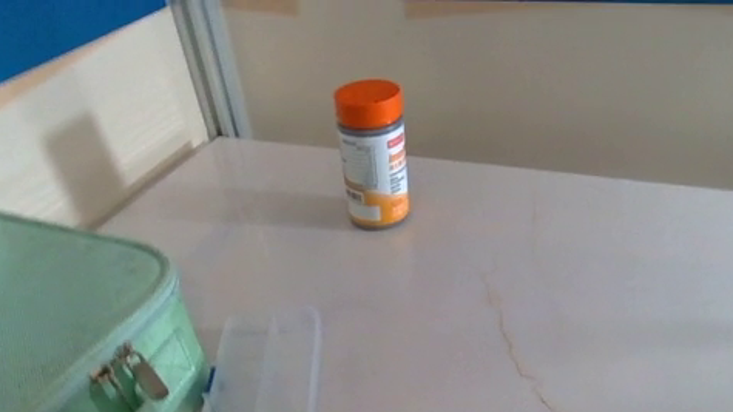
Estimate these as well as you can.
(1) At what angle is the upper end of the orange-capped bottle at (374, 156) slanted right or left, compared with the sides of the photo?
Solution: Left by 8°.
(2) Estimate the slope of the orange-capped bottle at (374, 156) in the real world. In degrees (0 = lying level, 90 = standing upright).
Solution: 88°.
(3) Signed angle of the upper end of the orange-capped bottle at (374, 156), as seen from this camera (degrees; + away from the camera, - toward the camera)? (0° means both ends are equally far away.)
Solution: -24
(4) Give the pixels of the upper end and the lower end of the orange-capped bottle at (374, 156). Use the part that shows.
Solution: (364, 80) and (383, 227)
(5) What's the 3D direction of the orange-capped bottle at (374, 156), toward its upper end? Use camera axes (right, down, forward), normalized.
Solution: [-0.13, -0.87, -0.47]
